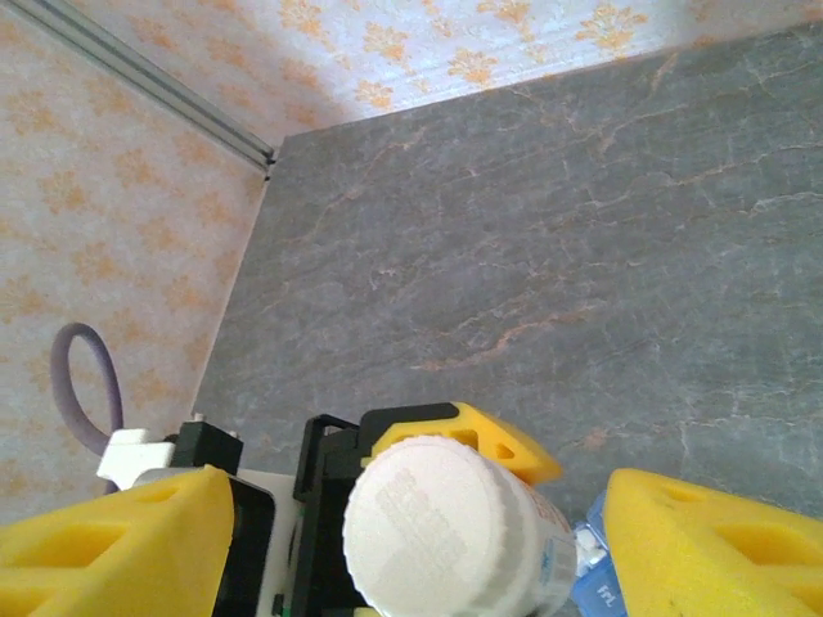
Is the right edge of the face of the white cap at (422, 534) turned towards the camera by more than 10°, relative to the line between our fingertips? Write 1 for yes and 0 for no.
1
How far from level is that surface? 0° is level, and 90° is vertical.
13°
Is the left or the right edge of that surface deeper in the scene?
the left edge
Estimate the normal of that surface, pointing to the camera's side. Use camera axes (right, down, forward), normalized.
(-0.41, -0.44, -0.80)
